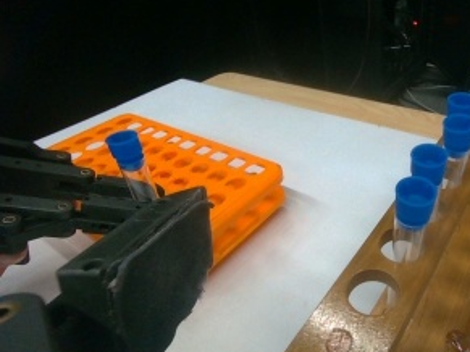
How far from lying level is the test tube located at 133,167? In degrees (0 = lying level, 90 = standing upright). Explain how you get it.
Ends: upper 119,131; lower 147,202
Axis, lower to upper (right, down, forward): x=-0.11, y=-0.75, z=-0.65
Up: x=-0.24, y=-0.80, z=-0.55
Result: 80°
